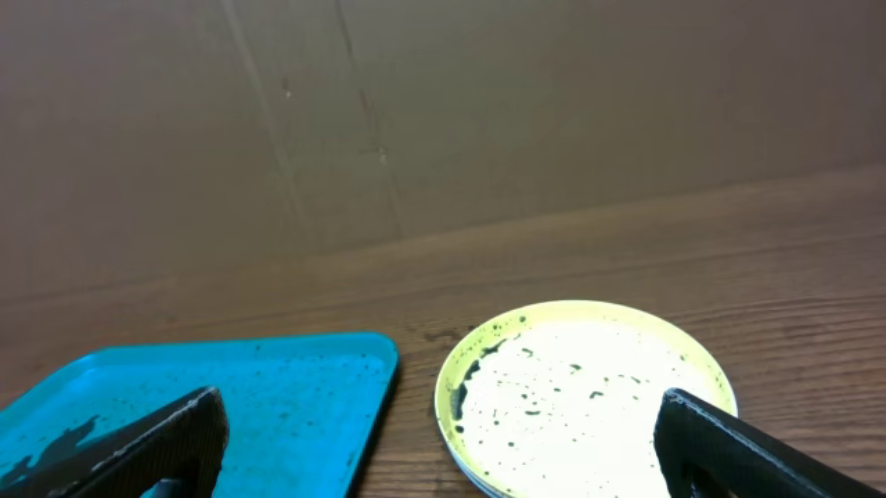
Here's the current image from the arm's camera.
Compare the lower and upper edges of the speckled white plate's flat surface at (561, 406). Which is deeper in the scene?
upper

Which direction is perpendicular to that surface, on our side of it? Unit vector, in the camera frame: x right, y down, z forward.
x=-0.20, y=-0.87, z=-0.45

